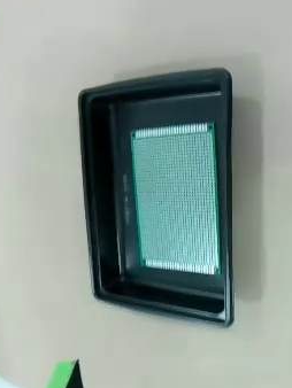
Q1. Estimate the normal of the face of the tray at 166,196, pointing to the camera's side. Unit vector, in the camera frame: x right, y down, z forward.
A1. x=-0.59, y=0.13, z=-0.80

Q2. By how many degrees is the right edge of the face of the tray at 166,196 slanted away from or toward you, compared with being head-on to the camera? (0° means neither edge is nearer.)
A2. 34 degrees toward me

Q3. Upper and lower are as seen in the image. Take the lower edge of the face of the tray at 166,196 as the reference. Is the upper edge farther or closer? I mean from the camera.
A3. closer

